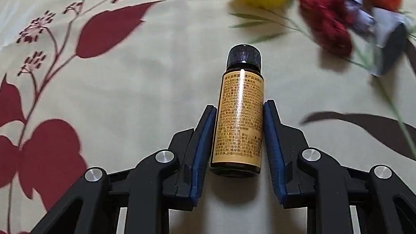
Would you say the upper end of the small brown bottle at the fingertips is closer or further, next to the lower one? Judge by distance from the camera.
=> Further
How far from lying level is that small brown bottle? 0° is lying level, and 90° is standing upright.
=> 1 degree
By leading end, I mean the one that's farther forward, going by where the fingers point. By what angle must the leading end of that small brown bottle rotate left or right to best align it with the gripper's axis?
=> Turn it 5 degrees left
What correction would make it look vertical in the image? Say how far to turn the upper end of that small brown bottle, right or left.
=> Turn it 4 degrees left
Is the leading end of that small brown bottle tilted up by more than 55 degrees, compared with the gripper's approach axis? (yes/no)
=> No
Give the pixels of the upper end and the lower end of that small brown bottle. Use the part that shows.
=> (244, 44) and (235, 177)
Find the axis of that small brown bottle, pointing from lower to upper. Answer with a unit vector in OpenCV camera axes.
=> x=0.14, y=-0.90, z=0.42
